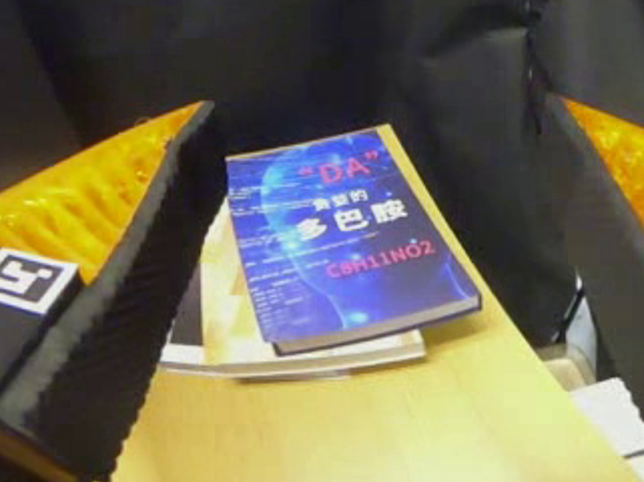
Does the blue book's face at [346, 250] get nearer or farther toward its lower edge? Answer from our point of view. Nearer.
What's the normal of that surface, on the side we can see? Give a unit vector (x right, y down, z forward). (-0.20, -0.57, -0.79)
